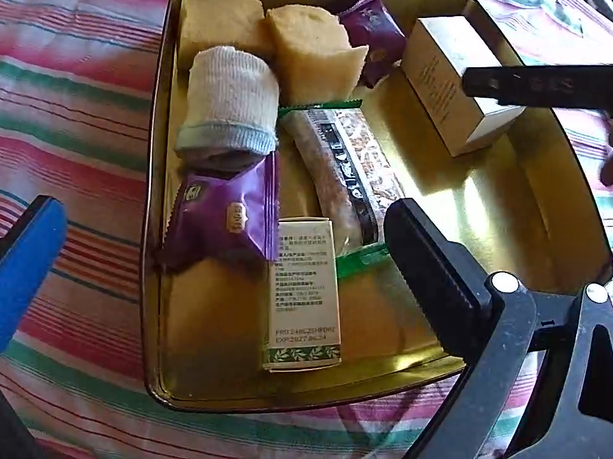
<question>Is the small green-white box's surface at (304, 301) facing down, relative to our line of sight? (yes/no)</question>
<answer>no</answer>
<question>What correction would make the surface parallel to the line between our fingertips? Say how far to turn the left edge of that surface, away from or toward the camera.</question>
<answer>turn it 1 deg toward the camera</answer>
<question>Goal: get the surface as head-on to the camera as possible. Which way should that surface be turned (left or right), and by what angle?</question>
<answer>turn it 11 deg left</answer>
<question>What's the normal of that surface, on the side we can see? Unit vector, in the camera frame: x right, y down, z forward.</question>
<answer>(0.18, -0.36, -0.91)</answer>
